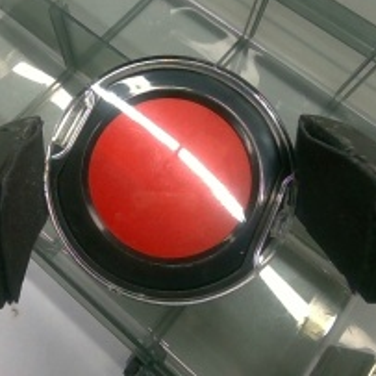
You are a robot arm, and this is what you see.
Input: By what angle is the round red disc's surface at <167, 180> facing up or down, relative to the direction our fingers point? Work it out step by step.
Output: Normal (right, down, forward): (0.05, -0.14, -0.99)
Fingers: (-0.12, -0.37, 0.92)
Result: up by 30 degrees
